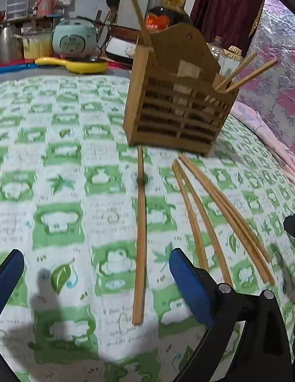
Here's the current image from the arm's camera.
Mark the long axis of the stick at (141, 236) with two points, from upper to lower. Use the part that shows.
(139, 145) and (136, 325)

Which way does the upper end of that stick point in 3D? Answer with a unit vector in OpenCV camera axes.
(-0.04, -0.75, 0.66)

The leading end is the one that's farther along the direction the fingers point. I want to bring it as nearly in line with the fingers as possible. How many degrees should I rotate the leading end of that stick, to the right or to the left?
turn it left by 10°

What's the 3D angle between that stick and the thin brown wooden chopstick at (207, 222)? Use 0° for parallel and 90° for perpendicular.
15°

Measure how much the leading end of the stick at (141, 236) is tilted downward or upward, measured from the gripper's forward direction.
up by 37°

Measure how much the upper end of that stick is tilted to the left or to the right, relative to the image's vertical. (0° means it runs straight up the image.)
right by 1°

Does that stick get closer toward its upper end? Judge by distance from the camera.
no

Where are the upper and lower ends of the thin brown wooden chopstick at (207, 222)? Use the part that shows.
(175, 160) and (229, 286)

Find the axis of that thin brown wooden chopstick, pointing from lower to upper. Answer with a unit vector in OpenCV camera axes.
(-0.28, -0.77, 0.58)

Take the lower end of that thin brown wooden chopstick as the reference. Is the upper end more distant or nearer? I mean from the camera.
more distant

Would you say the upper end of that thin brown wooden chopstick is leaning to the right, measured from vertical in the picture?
no

